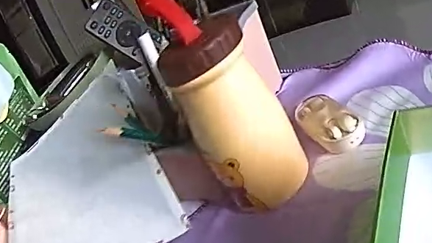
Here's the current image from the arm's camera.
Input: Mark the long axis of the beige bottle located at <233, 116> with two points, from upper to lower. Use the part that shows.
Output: <187, 29> and <285, 201>
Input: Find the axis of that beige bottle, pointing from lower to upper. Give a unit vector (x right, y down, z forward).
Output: (-0.51, -0.77, -0.37)
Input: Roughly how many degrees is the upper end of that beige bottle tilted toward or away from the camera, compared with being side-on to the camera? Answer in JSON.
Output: {"direction": "toward", "degrees": 24}
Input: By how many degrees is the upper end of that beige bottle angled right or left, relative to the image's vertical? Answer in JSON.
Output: {"direction": "left", "degrees": 30}
